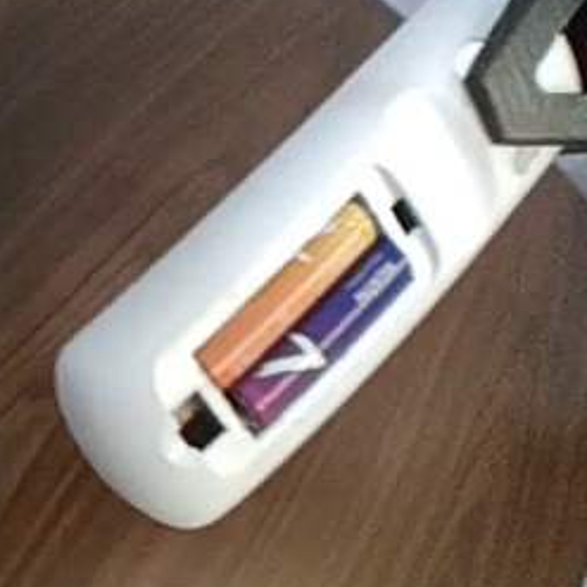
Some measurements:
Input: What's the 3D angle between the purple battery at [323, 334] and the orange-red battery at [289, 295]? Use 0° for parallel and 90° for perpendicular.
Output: 1 degree
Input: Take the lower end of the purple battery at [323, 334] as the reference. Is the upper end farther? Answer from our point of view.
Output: yes
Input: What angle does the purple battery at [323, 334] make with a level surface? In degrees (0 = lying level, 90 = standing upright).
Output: 28 degrees
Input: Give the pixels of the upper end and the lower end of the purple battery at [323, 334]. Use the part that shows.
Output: [400, 253] and [243, 412]
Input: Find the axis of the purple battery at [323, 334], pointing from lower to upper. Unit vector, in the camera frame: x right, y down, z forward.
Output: (0.69, -0.65, 0.31)
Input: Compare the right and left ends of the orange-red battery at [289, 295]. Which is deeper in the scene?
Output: right
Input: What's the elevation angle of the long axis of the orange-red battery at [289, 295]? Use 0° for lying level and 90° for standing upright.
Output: 28 degrees
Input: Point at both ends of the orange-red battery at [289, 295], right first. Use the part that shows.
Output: [369, 213] and [207, 374]
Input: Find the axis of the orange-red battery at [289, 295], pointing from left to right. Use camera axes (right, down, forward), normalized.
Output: (0.69, -0.65, 0.32)
